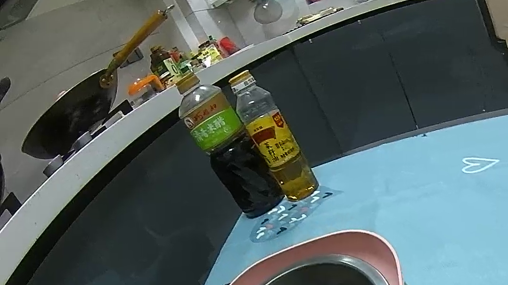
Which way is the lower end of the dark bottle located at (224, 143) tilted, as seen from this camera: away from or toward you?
Away.
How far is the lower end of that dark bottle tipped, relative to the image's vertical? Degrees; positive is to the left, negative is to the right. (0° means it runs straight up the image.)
-30
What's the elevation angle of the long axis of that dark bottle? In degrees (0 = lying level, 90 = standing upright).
88 deg.
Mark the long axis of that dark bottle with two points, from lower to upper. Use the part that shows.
(266, 212) and (185, 74)
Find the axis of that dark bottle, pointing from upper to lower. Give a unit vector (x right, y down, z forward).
(0.48, 0.85, 0.21)
